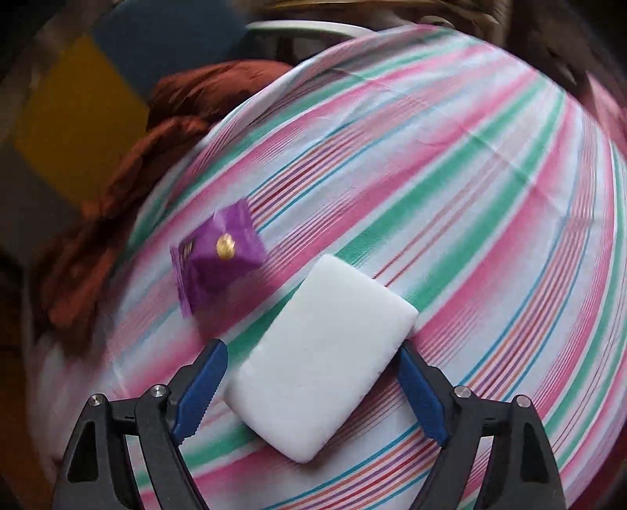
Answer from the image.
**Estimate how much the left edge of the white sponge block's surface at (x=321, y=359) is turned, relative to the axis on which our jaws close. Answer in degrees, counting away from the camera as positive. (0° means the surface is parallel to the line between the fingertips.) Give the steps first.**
Normal (right, down, forward): [-0.19, -0.40, -0.90]
Line between the fingertips: [1.00, 0.00, 0.02]
Result: 12

